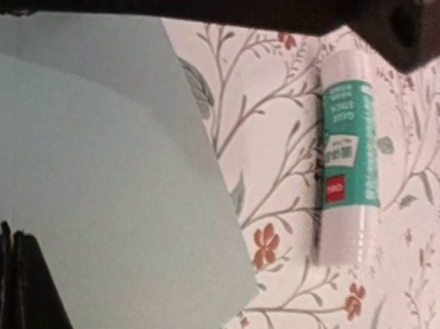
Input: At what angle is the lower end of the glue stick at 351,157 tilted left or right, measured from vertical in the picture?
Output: 0°
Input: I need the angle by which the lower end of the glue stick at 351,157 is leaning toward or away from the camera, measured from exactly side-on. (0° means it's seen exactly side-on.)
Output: toward the camera by 16°
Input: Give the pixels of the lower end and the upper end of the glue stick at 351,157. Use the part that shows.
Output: 345,264 and 345,50
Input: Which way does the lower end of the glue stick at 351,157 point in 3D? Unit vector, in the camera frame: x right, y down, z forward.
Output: [-0.08, 0.96, -0.25]
